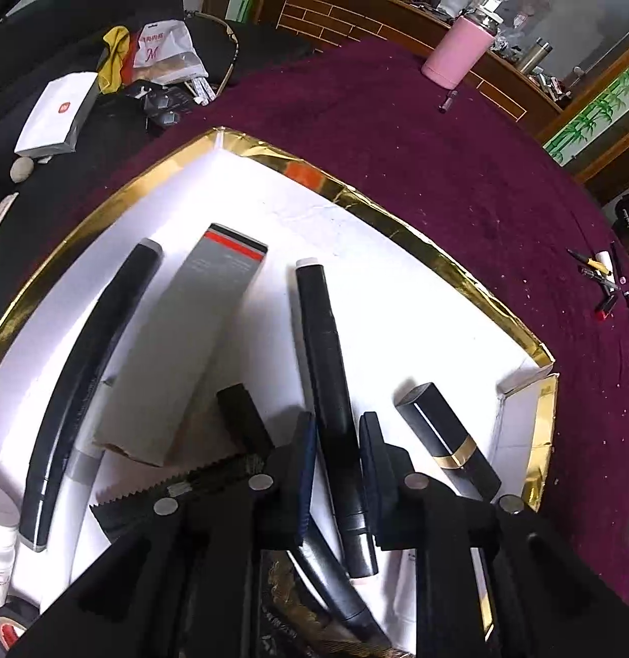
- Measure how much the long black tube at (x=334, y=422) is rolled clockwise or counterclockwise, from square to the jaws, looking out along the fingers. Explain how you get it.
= Ends: upper (x=310, y=264); lower (x=361, y=577)
Axis, lower to upper (right, down, forward): [-0.14, -0.94, 0.30]
Fingers: [0.06, -0.23, 0.97]
Result: 11 degrees counterclockwise
